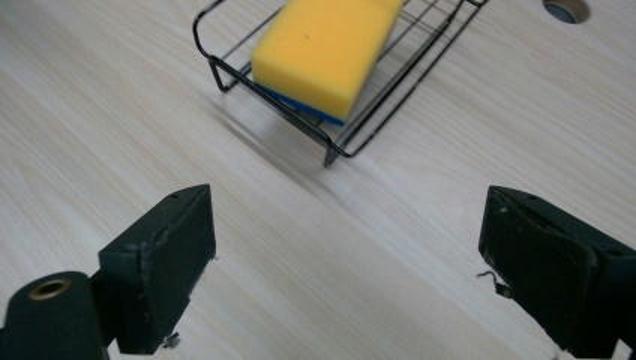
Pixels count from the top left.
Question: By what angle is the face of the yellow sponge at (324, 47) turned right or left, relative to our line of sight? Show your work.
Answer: Normal (right, down, forward): x=0.08, y=-0.37, z=-0.93
Result: Right by 8°.

